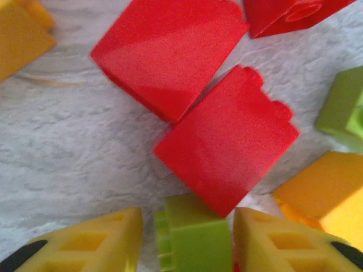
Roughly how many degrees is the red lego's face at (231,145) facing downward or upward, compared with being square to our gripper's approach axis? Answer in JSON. {"direction": "up", "degrees": 23}
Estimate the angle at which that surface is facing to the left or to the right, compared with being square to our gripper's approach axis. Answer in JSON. {"direction": "right", "degrees": 10}
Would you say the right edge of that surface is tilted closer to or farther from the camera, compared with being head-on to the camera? farther
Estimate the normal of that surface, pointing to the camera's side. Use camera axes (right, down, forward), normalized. (0.14, 0.04, -0.99)
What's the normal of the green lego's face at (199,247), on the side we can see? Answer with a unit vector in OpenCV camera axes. (0.14, 0.06, -0.99)
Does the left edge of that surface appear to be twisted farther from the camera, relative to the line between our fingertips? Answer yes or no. no
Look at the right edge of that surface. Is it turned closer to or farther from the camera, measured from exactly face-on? farther
